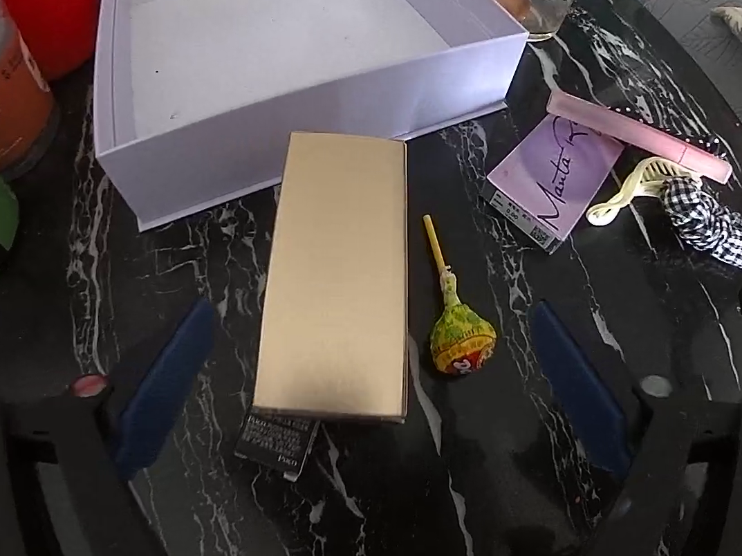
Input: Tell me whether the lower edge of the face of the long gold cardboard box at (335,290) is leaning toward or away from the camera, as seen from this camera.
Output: toward the camera
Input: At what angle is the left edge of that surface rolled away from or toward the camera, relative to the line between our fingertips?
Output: toward the camera by 5°
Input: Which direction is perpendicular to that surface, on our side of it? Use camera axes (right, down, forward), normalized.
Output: (0.10, -0.33, -0.94)
